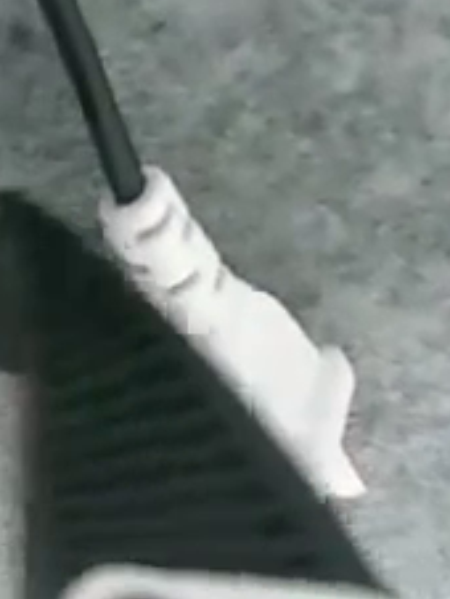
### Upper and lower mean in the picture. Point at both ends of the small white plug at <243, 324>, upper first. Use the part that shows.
<116, 192> and <385, 473>

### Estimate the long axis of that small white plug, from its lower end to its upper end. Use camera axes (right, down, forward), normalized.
[-0.49, -0.53, -0.69]

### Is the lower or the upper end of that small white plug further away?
lower

